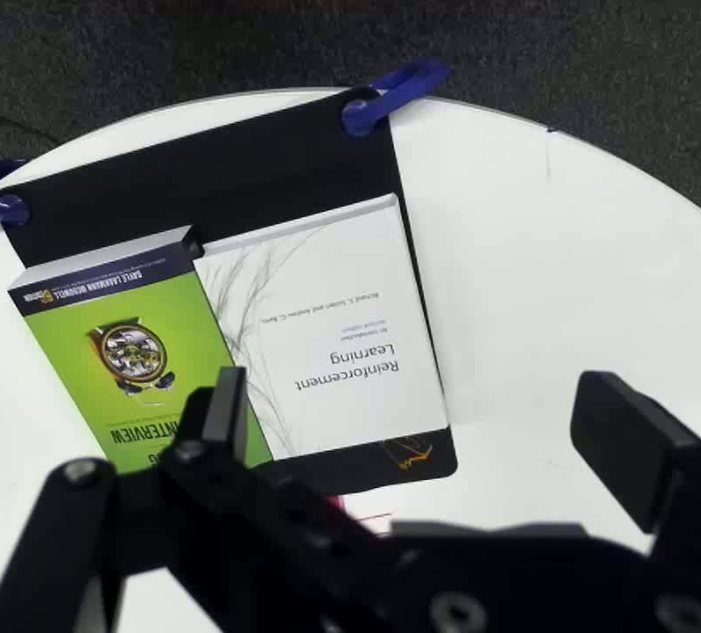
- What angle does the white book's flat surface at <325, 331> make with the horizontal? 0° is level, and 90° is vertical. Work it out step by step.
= Normal (right, down, forward): [0.01, 0.47, -0.88]
Up: [0.00, 0.48, -0.88]
Result: 1 deg
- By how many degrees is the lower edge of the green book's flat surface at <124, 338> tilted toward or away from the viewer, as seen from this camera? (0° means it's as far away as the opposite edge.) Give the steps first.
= Normal (right, down, forward): [0.01, 0.46, -0.89]
Result: 31 deg away
